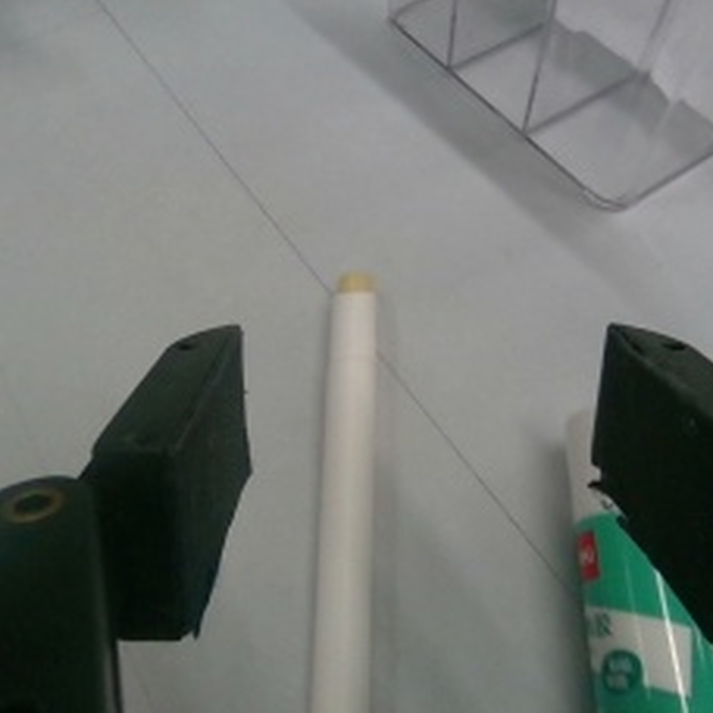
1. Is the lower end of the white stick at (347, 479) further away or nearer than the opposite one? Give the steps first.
Ends: lower (337, 712); upper (355, 273)
Axis, upper to lower (right, down, forward): x=-0.03, y=0.88, z=-0.47
Result: Nearer.
